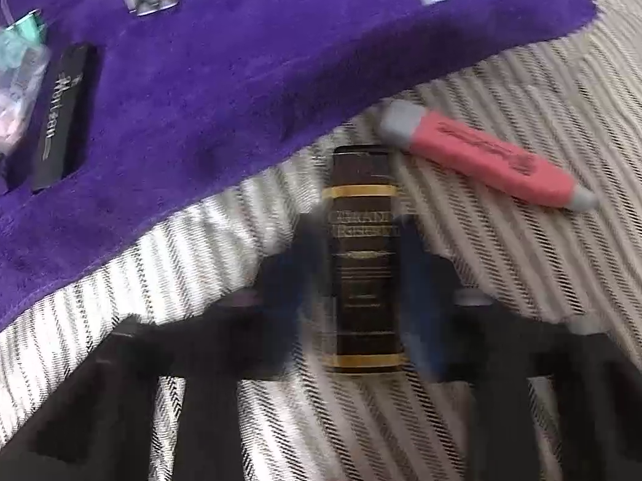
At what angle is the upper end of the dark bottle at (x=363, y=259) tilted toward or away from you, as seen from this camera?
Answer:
away from me by 7 deg
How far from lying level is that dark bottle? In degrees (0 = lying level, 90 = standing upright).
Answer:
3 deg
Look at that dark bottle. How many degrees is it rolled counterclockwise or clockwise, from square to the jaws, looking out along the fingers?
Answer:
counterclockwise by 2 deg
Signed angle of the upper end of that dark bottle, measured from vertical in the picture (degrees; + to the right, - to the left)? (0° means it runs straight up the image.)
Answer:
-2
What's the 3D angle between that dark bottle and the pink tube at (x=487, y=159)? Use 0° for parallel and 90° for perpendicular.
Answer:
63 deg
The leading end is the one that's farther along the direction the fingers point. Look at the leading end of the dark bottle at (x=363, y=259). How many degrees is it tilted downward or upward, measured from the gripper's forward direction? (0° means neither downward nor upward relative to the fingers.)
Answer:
upward by 49 deg
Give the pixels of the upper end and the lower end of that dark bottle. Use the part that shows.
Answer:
(x=360, y=143) and (x=367, y=373)
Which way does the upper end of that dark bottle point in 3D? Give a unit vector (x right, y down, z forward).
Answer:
[0.00, -0.99, 0.16]
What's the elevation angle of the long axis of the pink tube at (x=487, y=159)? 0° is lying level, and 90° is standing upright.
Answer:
1 deg
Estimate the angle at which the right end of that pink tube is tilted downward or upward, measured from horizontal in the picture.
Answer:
downward by 24 deg
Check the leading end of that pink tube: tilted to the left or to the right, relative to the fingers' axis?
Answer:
to the left
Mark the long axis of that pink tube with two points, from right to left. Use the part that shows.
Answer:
(x=594, y=208) and (x=378, y=112)
